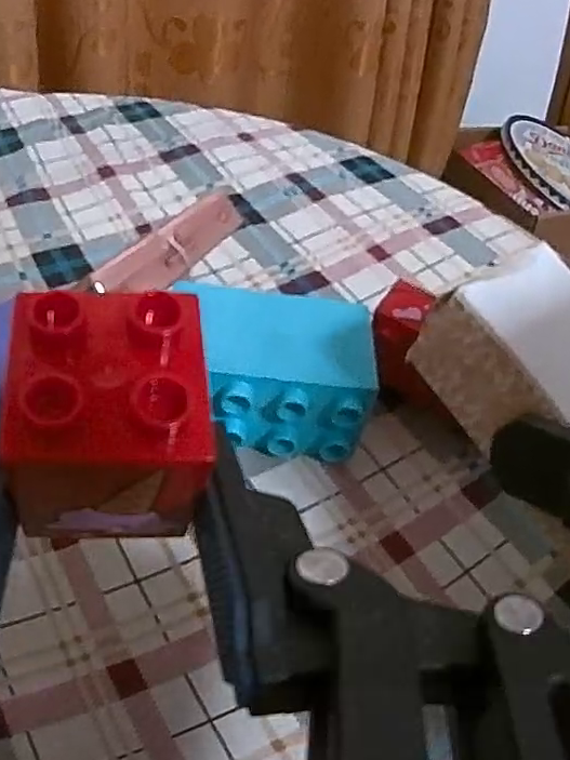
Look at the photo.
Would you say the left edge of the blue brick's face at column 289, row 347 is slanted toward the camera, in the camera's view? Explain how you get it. Normal (right, down, forward): x=0.18, y=-0.66, z=-0.73
Result: yes
